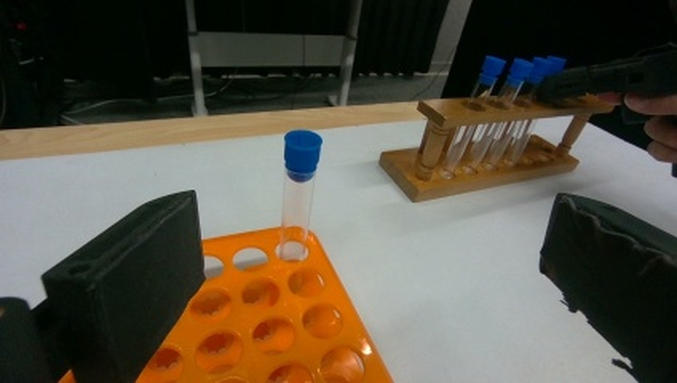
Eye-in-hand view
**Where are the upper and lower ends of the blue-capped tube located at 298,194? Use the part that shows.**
304,130 and 291,260

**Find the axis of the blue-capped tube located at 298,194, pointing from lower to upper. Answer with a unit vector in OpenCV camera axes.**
x=0.15, y=-0.79, z=-0.60

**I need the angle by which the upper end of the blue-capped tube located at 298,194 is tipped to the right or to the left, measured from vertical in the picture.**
6 deg to the right

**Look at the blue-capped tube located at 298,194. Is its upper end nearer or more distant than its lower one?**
nearer

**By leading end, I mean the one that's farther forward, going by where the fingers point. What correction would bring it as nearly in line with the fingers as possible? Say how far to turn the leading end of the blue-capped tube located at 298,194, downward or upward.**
turn it 70 deg upward

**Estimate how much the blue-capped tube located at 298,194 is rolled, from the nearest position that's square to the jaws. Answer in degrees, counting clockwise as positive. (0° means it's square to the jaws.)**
9

